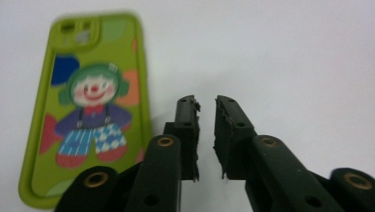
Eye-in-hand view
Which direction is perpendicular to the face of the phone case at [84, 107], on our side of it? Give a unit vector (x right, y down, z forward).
x=0.04, y=-0.43, z=-0.90
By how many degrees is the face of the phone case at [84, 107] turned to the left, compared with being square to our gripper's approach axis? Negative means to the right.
-3
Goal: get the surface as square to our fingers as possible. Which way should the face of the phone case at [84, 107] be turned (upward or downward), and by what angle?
turn it down by 43°
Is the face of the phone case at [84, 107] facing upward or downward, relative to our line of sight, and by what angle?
up by 28°
